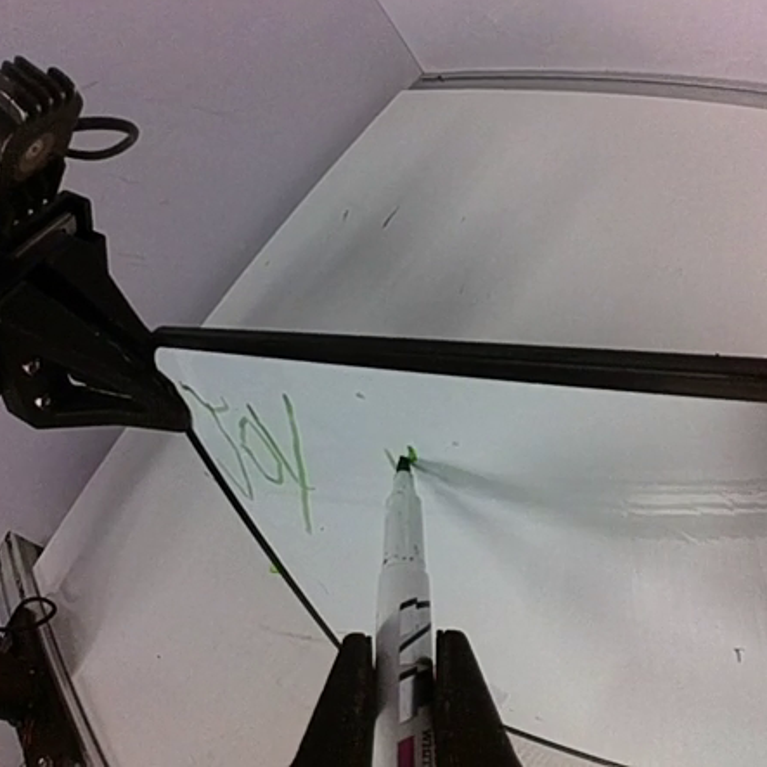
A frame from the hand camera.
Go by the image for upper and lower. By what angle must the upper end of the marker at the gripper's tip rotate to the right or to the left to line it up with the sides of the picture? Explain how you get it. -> Ends: upper (404, 452); lower (403, 766)
Result: 0°
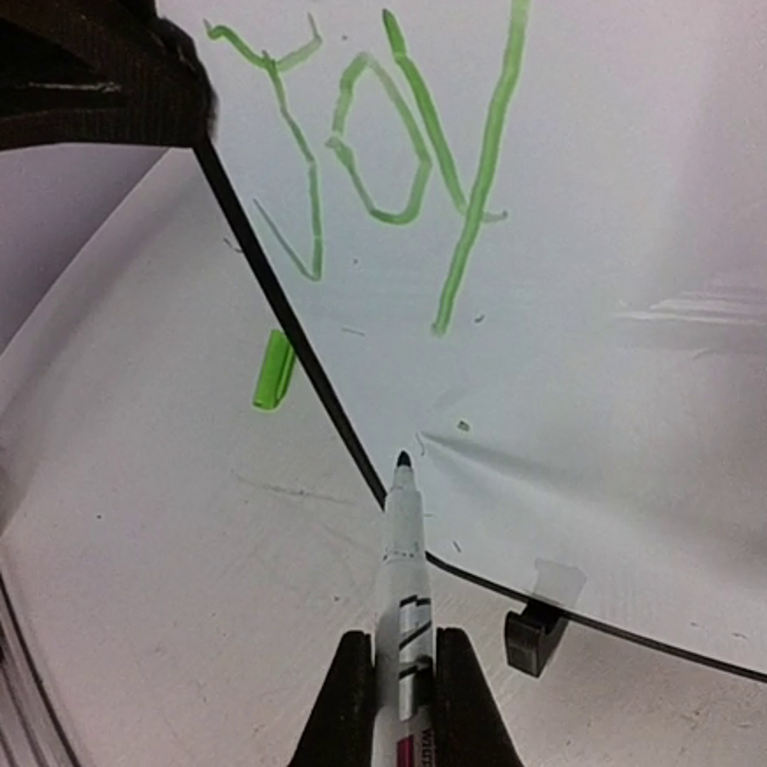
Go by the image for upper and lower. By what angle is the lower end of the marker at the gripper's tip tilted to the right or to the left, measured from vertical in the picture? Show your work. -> Ends: lower (405, 766); upper (403, 452)
Result: 0°
